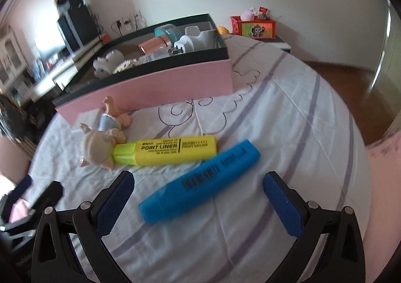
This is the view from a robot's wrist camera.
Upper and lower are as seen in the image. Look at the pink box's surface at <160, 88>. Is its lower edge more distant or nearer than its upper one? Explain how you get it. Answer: Normal (right, down, forward): x=0.03, y=0.82, z=-0.58
Result: more distant
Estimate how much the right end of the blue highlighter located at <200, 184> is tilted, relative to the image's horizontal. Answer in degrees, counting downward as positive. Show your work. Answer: Ends: right <255, 147>; left <142, 216>
Result: -32
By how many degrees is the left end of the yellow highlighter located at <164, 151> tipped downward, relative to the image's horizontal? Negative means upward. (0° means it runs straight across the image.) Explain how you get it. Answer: Ends: left <113, 156>; right <216, 145>
Result: 6
